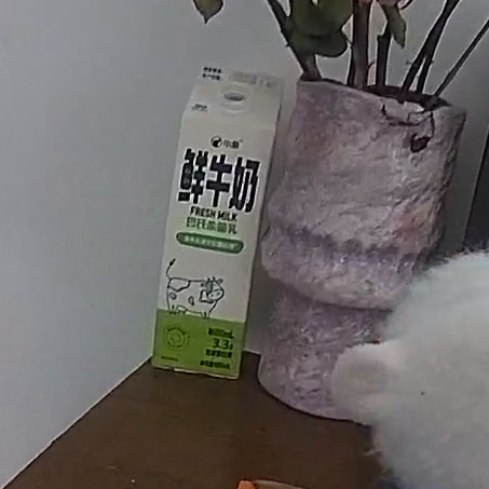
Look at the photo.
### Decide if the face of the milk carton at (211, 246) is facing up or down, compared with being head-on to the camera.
Down.

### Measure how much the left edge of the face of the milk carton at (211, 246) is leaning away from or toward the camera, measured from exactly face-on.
8 degrees away from the camera.

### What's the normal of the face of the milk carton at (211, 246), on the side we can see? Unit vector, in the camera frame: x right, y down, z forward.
x=-0.10, y=0.23, z=-0.97

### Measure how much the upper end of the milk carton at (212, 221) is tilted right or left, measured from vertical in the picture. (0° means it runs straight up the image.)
7 degrees right.

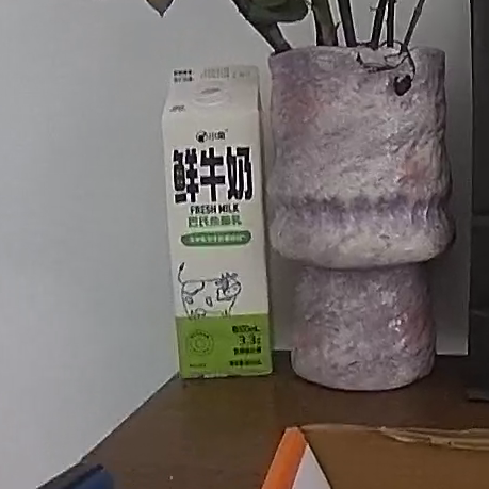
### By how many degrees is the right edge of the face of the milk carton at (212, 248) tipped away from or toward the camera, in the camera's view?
7 degrees toward the camera.

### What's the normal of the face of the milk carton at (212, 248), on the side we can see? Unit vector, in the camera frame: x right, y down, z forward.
x=-0.09, y=0.16, z=-0.98

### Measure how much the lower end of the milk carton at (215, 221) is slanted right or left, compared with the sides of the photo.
2 degrees right.

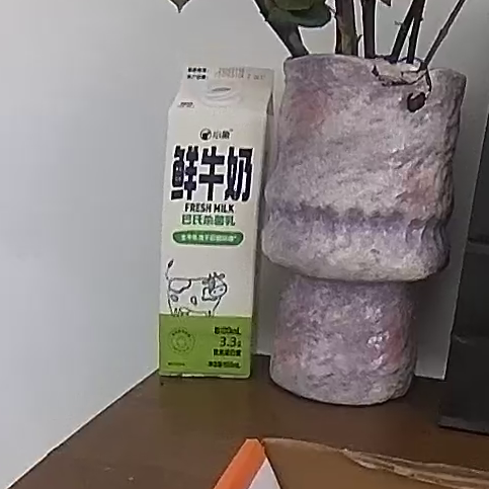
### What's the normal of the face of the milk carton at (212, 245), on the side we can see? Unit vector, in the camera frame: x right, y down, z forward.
x=-0.11, y=0.15, z=-0.98

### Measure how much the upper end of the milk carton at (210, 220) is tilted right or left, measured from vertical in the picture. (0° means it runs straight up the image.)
4 degrees right.

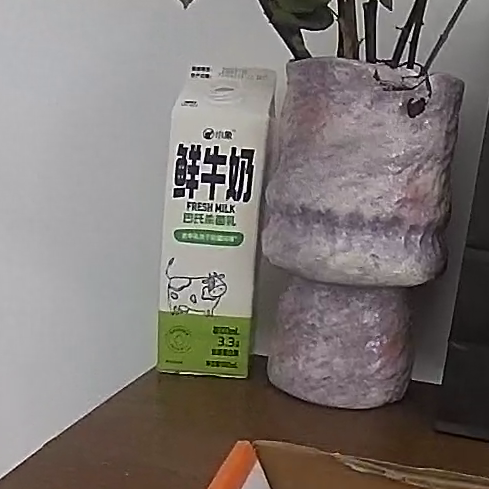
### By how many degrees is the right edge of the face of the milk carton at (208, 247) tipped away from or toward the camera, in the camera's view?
9 degrees toward the camera.

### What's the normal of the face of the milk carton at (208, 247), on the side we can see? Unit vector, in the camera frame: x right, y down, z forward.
x=-0.12, y=0.15, z=-0.98

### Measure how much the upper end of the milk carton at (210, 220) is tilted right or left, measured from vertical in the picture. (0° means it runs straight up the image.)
3 degrees right.

